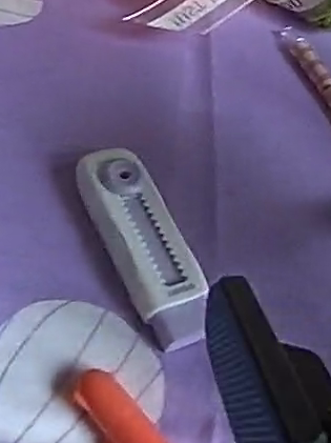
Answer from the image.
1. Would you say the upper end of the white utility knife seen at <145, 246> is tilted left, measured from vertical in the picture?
yes
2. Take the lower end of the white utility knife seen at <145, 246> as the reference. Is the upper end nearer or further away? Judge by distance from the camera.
further away
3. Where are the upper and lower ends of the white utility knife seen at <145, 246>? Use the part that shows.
<97, 149> and <192, 343>
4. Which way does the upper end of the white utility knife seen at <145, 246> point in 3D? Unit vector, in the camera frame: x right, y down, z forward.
x=-0.43, y=-0.83, z=0.35
